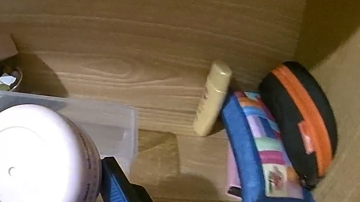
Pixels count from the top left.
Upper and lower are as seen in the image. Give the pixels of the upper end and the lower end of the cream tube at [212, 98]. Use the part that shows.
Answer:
[223, 61] and [199, 135]
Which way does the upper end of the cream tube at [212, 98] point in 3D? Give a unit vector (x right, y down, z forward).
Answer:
[0.23, -0.81, -0.53]
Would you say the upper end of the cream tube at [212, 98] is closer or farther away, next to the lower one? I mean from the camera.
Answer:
closer
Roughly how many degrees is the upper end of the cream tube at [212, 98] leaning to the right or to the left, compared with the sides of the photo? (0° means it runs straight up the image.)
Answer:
to the right by 18 degrees
